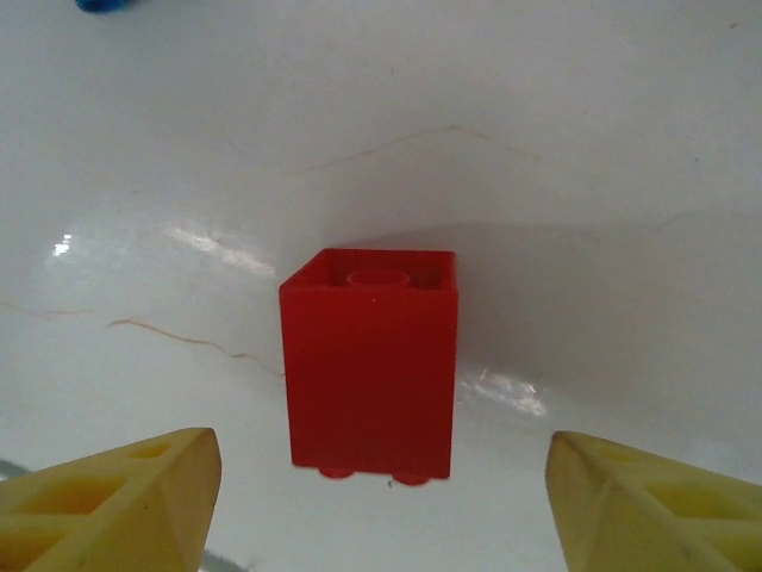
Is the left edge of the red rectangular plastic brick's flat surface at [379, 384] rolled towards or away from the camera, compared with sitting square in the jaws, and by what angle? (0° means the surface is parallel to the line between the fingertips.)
7 degrees away
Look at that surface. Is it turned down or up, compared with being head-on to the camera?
down
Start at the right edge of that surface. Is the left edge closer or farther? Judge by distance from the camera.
farther
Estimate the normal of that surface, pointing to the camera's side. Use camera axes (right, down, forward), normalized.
(-0.13, 0.25, -0.96)
